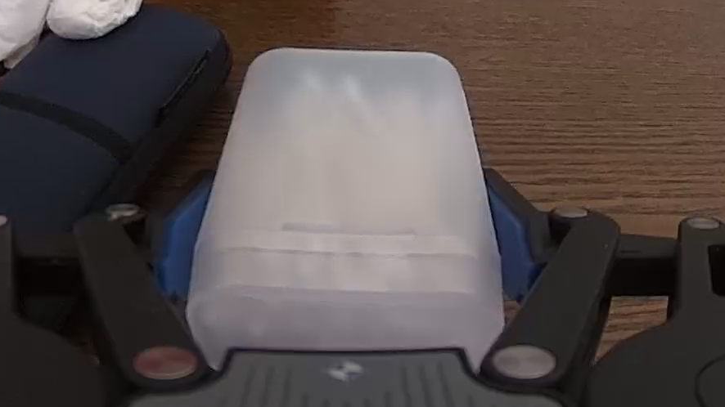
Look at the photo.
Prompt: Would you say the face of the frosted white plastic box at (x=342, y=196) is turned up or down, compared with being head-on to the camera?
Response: up

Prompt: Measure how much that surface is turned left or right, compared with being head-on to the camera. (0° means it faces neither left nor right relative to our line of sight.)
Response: 1 degree right

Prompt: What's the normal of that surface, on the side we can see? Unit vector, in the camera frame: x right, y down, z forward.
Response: [0.03, -0.68, -0.73]

